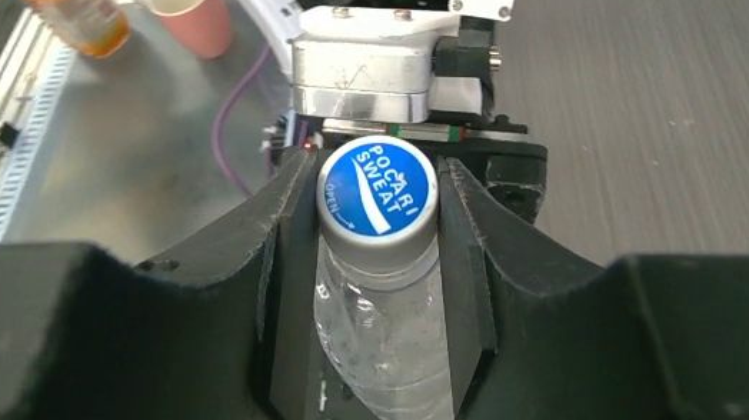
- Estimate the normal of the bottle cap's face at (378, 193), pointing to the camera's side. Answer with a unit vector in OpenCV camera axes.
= (-0.05, -0.37, -0.93)
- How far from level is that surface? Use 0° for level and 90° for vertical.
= 7°
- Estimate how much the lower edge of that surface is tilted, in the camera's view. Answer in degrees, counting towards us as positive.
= 23
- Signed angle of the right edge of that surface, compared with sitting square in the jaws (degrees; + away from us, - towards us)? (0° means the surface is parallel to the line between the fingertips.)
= -1
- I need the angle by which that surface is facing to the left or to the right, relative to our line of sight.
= 3° to the left
